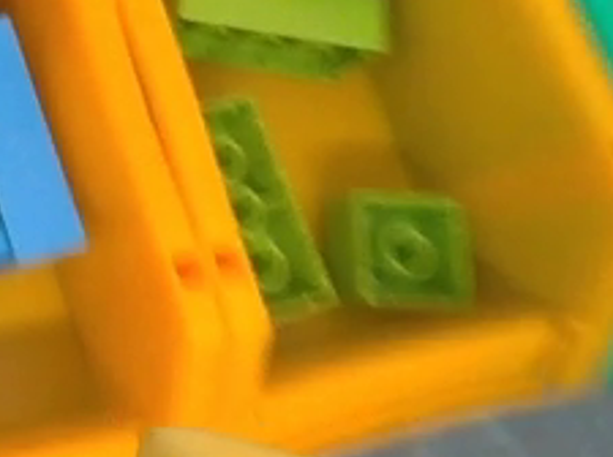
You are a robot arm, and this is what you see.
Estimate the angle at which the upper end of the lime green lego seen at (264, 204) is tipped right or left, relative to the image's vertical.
left by 21 degrees

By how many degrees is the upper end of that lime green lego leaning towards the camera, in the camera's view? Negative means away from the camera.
-2

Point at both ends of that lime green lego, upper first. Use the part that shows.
(222, 99) and (307, 315)

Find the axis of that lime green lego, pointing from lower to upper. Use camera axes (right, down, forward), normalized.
[-0.33, -0.94, 0.01]

